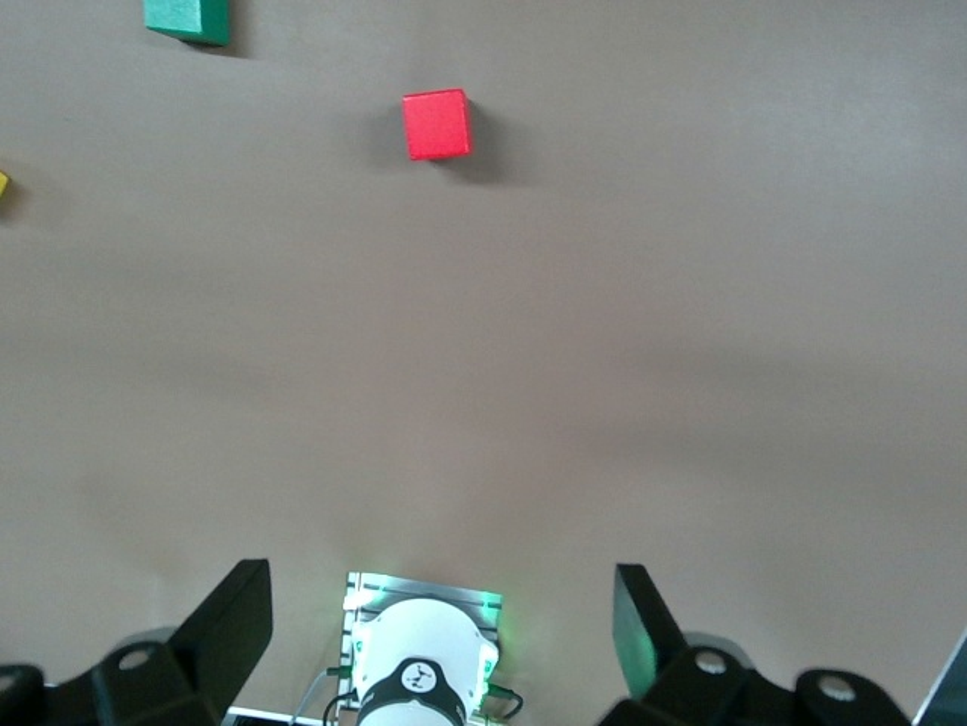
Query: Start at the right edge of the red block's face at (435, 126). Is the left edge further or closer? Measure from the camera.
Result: further
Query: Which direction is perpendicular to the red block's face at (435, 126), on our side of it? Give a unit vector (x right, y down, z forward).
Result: x=-0.11, y=0.40, z=-0.91
